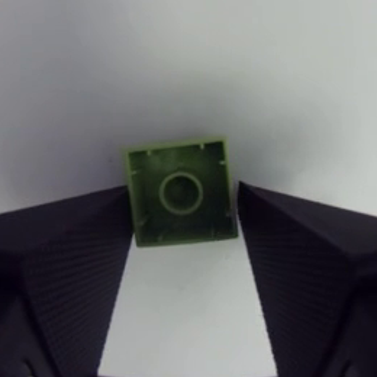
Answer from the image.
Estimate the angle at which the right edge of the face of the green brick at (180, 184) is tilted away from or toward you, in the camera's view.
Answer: toward by 2°
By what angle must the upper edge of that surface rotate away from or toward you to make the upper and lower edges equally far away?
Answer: turn it away from me by 8°
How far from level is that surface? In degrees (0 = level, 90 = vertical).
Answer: 3°
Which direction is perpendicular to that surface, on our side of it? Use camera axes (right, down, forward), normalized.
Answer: (-0.01, 0.14, -0.99)
